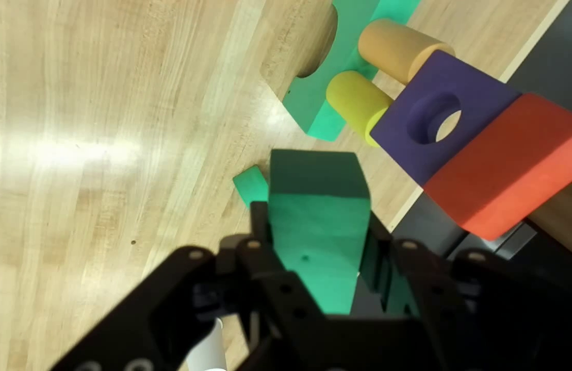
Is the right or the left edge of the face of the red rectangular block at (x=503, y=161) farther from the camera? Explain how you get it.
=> Normal (right, down, forward): x=-0.70, y=-0.34, z=-0.63
Result: Left
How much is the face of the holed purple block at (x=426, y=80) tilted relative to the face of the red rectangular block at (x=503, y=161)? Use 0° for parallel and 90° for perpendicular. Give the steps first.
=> Normal (right, down, forward): x=-0.78, y=-0.29, z=-0.56
Other normal: x=-0.70, y=-0.34, z=-0.63
Result: 6°
